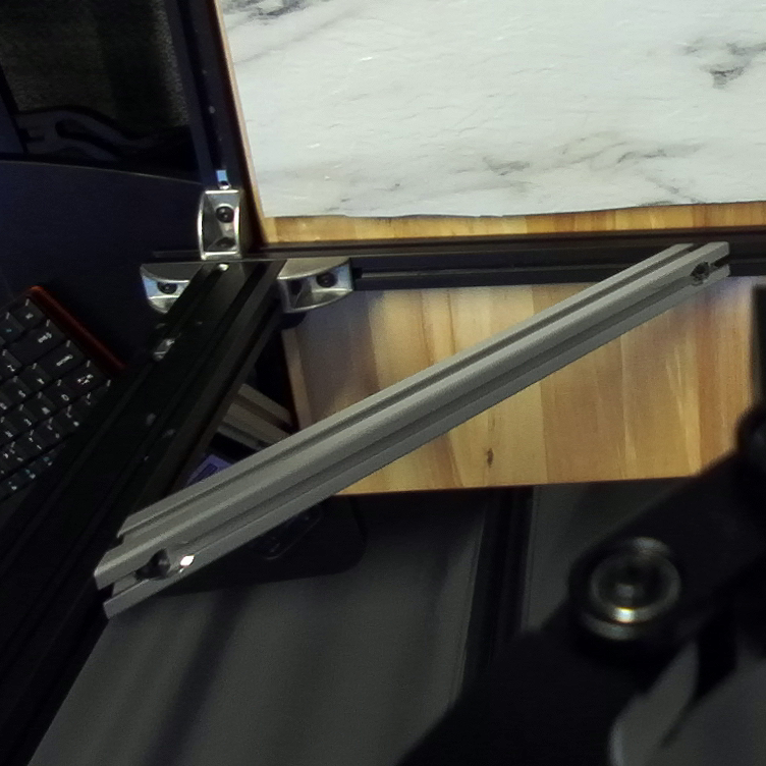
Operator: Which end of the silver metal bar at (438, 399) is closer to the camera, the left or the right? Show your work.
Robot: Ends: right (726, 245); left (92, 584)
Axis, left to right (right, down, forward): (0.83, -0.42, 0.36)
Result: Left.
